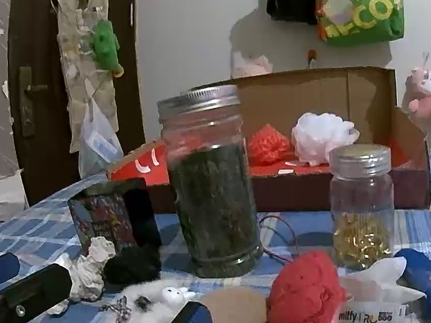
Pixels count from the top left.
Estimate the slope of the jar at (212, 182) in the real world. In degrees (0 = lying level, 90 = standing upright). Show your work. Ends: upper (200, 88); lower (232, 276)
Axis, lower to upper (right, down, forward): (-0.16, -0.97, -0.19)
Up: (-0.18, -0.96, -0.21)
Result: 88 degrees
